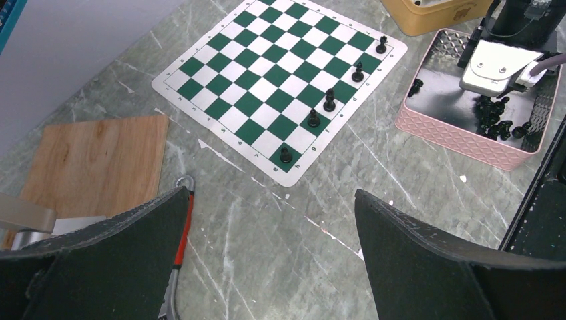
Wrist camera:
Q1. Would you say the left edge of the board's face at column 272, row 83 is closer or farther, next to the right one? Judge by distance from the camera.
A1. Farther

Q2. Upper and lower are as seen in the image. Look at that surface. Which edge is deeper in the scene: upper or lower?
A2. The upper edge

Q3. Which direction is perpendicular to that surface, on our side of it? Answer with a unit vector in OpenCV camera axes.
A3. (-0.11, -0.42, -0.90)

